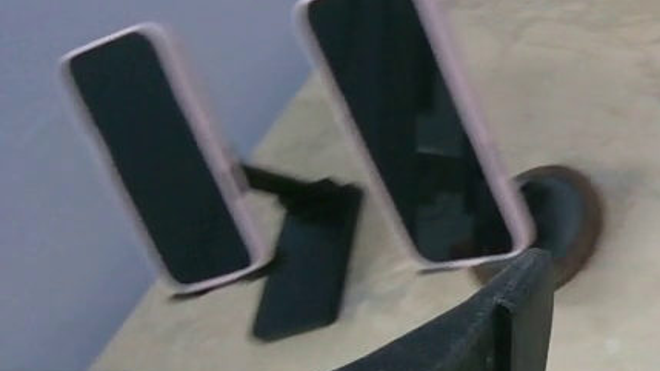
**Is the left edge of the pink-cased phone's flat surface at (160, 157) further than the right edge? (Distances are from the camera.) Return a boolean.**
true

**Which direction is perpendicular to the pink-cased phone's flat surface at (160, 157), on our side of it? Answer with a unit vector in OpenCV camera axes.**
[-0.56, 0.24, -0.79]

